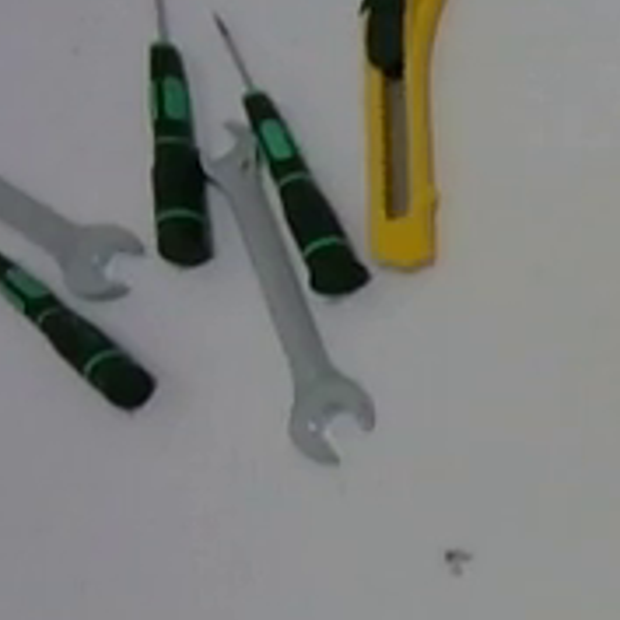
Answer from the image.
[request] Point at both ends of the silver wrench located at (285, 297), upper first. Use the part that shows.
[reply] (219, 126) and (347, 460)
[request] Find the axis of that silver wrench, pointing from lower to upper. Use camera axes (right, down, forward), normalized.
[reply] (-0.26, -0.78, 0.57)
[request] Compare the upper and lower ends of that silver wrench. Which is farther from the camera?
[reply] The upper end.
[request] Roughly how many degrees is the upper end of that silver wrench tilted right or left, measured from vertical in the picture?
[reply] 21 degrees left.
